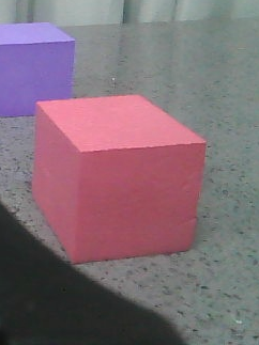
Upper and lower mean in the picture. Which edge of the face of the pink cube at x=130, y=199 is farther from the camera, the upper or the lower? Lower
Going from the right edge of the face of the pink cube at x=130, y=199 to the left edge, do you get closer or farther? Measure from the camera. Closer
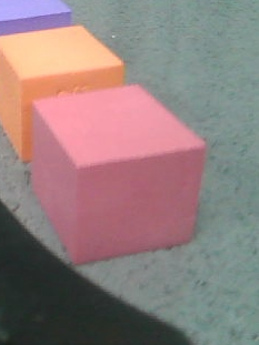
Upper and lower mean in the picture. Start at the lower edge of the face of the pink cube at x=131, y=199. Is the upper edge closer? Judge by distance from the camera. Yes
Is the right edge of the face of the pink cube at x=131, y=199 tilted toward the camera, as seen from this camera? No
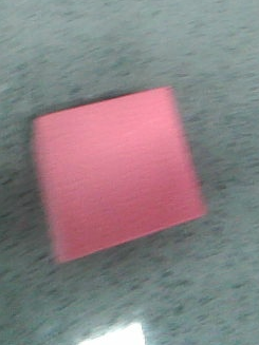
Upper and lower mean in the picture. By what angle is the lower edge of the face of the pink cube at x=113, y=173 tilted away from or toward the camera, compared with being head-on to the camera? Toward by 6 degrees
